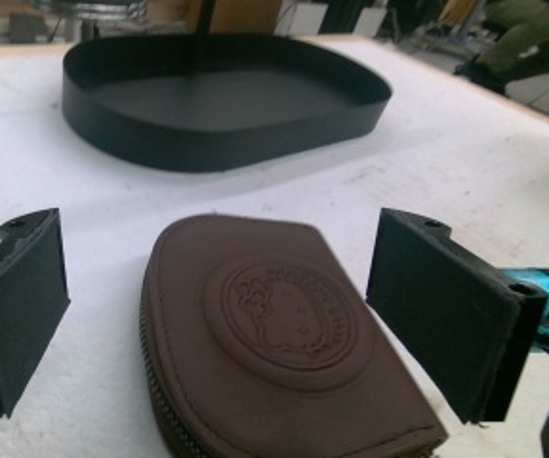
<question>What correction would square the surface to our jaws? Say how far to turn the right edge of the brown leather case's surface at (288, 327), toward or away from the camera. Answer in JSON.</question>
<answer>{"turn": "toward", "degrees": 7}</answer>
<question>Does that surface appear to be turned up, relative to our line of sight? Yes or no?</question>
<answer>Yes</answer>
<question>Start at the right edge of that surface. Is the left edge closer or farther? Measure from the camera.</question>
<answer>Closer</answer>
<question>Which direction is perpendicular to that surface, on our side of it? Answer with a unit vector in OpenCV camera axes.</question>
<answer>x=0.26, y=-0.76, z=-0.60</answer>
